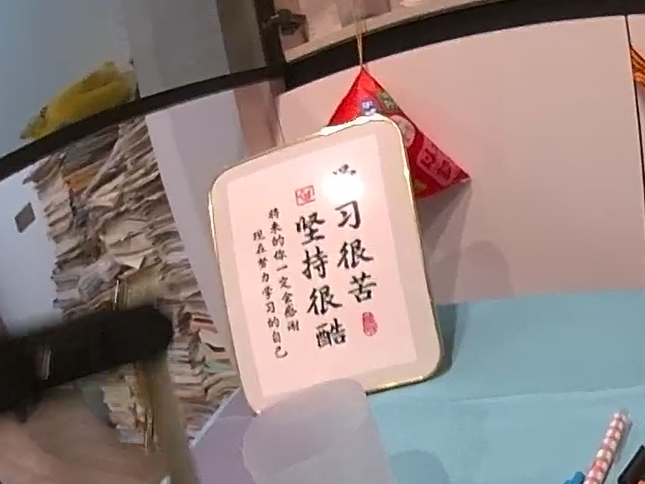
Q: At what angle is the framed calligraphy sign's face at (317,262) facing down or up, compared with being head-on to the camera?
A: Up by 7°.
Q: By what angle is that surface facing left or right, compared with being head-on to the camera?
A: Left by 20°.
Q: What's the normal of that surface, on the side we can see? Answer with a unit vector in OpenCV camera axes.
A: x=-0.32, y=-0.15, z=-0.93
